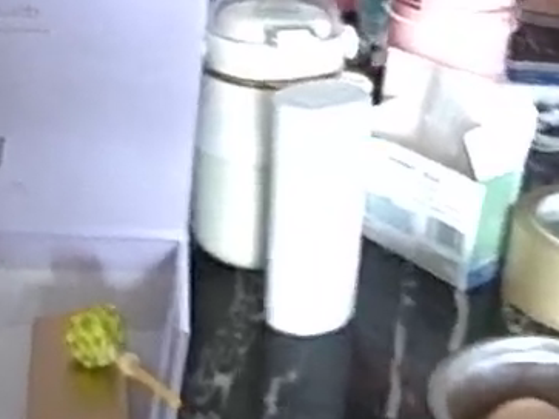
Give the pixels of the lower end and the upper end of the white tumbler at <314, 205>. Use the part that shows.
<305, 336> and <324, 75>

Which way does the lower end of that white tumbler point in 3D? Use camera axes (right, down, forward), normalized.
x=-0.05, y=0.89, z=0.45

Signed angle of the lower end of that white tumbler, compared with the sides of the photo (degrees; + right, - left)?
-4

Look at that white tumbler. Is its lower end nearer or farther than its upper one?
Farther.

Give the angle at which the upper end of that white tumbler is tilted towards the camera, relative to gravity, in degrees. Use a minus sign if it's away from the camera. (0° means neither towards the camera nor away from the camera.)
-1

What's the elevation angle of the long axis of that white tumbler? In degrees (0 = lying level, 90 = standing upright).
89°.

